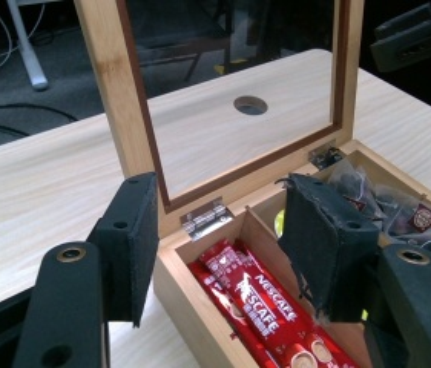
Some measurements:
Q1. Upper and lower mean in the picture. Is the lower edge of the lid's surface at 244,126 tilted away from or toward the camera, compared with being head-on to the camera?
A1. Away.

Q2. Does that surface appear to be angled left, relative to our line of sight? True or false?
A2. False.

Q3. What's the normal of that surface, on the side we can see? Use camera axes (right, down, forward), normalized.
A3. x=0.61, y=0.26, z=-0.75

